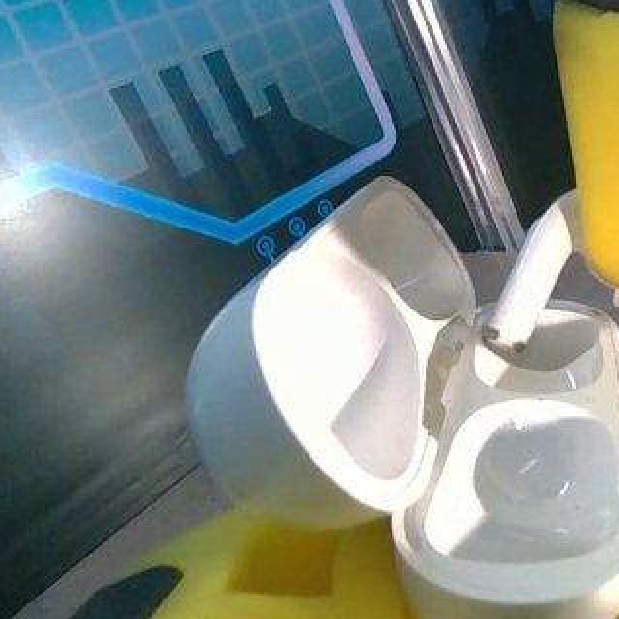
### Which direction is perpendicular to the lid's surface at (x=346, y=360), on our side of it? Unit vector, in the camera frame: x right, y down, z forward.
[0.75, -0.51, -0.42]

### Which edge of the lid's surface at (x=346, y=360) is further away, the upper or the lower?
Upper

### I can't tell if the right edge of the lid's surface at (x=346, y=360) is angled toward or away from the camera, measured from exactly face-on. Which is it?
Away

